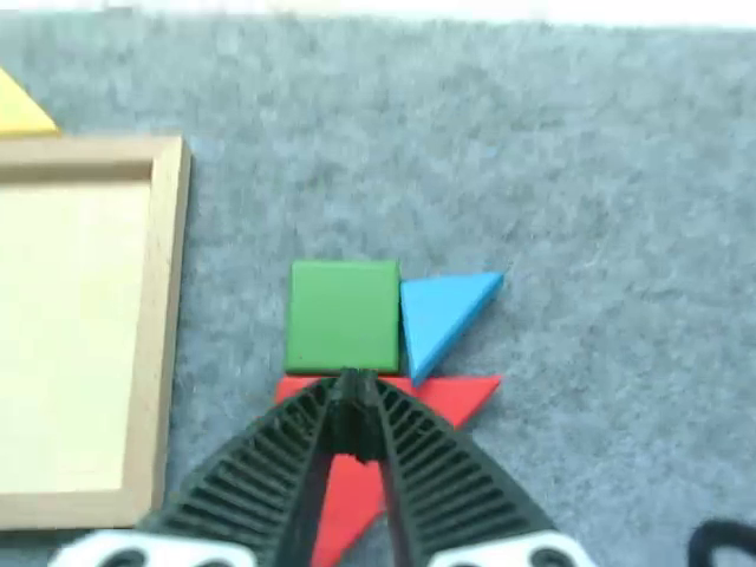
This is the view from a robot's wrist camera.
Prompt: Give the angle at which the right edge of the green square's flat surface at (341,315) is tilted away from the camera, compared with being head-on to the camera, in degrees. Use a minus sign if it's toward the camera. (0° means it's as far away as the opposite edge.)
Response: -6

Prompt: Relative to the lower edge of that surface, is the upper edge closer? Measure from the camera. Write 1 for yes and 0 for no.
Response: 0

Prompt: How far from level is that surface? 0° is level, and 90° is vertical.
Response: 1°

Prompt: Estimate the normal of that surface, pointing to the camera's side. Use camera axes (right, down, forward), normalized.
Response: (-0.04, -0.25, -0.97)

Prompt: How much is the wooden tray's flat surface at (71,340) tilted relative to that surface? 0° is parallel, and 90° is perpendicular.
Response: 1°

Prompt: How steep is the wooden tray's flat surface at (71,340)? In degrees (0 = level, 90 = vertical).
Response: 1°

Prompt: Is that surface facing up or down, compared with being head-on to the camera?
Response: up

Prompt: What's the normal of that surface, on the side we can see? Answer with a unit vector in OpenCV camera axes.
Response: (-0.02, -0.24, -0.97)

